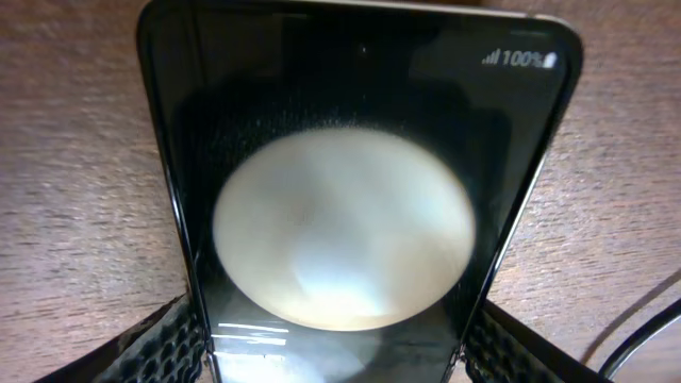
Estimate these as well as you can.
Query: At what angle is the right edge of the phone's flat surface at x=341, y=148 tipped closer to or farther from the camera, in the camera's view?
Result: farther from the camera by 1 deg
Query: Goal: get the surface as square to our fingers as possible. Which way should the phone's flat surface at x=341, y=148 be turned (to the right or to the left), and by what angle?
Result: turn it to the left by 1 deg
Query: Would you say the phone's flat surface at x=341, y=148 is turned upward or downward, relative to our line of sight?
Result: downward
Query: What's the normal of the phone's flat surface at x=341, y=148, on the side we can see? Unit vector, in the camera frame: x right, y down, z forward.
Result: (0.02, 0.39, -0.92)
